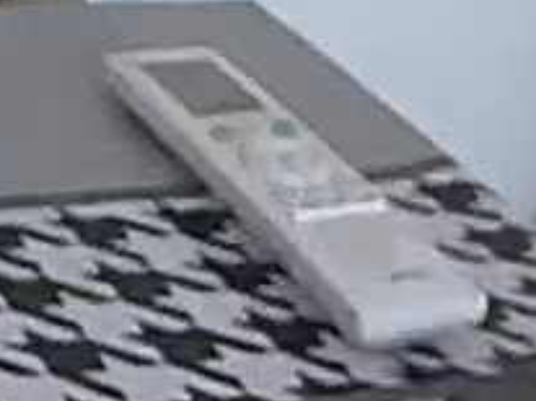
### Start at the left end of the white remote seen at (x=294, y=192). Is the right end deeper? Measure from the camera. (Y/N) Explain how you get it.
Ends: right (x=455, y=353); left (x=126, y=36)
Axis, left to right (right, down, forward): [0.50, 0.45, -0.74]
Result: N

